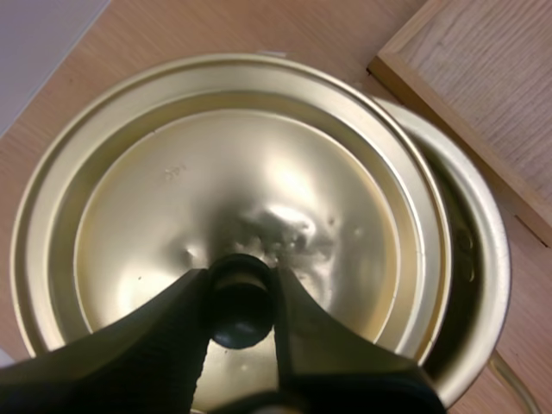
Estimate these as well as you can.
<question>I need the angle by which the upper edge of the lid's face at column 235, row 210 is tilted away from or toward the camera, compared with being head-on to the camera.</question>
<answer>8 degrees toward the camera.</answer>
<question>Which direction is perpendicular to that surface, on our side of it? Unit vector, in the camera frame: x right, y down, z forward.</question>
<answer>(0.01, 0.14, -0.99)</answer>
